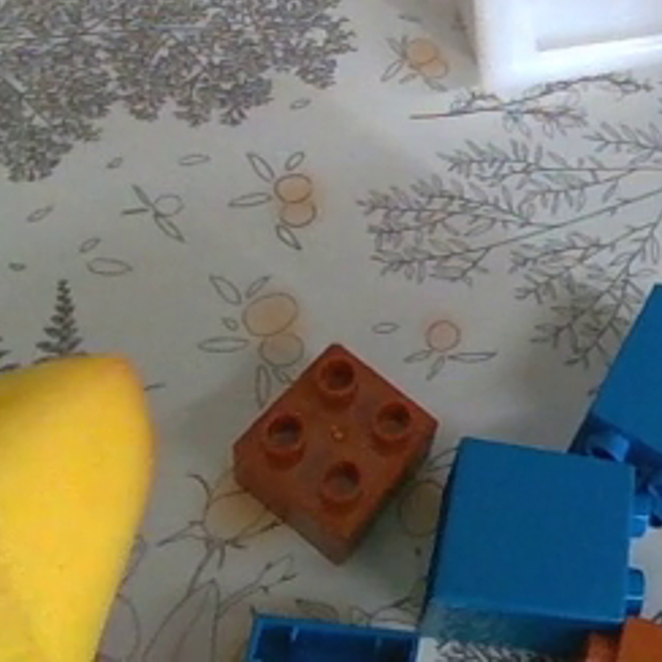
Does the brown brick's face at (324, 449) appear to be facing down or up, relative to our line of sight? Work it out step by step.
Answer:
Normal (right, down, forward): (0.01, -0.40, -0.92)
Result: Up
